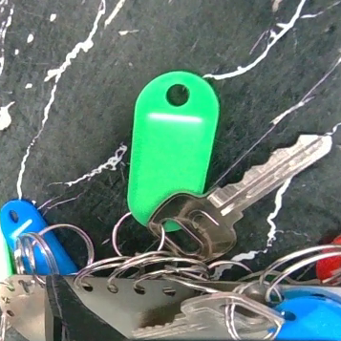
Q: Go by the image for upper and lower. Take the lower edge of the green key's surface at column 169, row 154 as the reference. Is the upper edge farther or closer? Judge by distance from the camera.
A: closer
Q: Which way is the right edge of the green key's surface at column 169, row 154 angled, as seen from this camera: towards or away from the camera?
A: towards
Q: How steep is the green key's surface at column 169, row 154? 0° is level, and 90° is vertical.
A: 7 degrees
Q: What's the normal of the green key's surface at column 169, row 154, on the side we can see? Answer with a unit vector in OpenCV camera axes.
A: x=-0.19, y=0.35, z=-0.92
